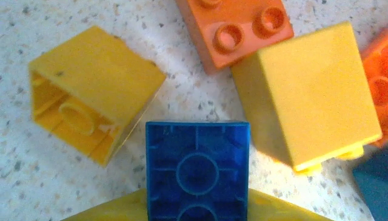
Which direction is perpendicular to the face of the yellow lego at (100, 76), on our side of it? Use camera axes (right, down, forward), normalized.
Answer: x=0.46, y=-0.56, z=-0.69
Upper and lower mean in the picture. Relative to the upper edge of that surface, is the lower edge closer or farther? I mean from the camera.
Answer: Closer
